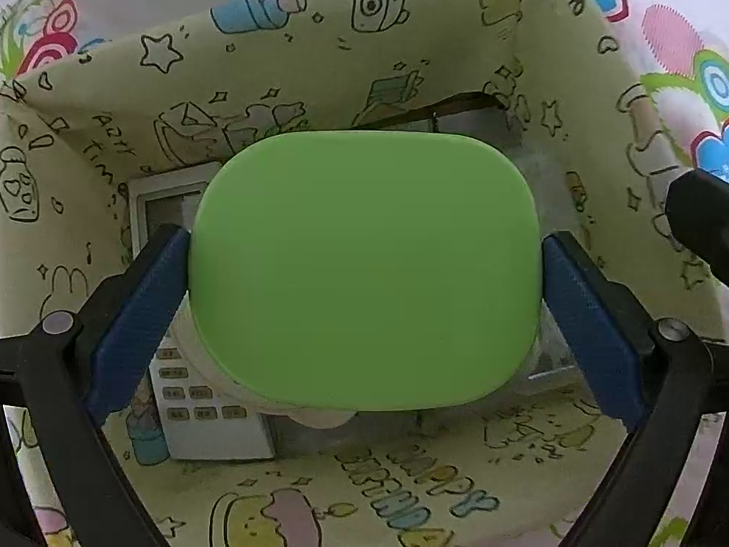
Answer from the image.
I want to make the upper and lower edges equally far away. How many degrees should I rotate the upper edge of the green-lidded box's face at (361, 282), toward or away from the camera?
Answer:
turn it away from the camera by 2°
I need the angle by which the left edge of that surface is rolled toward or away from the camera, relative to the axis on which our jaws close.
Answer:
away by 1°
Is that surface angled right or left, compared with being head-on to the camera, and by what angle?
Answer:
left by 1°
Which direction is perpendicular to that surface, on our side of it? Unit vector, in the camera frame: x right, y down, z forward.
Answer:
(-0.01, 0.01, -1.00)
